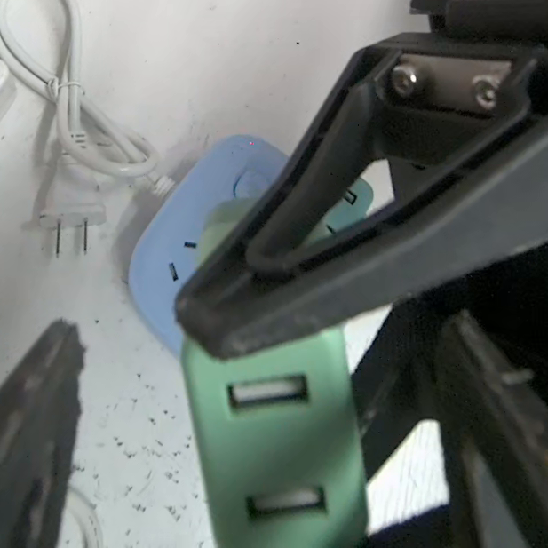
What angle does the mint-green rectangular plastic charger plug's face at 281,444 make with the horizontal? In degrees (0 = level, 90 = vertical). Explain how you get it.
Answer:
Normal (right, down, forward): x=0.06, y=0.52, z=-0.85
Up: x=0.18, y=-0.20, z=-0.96
Result: 43 deg
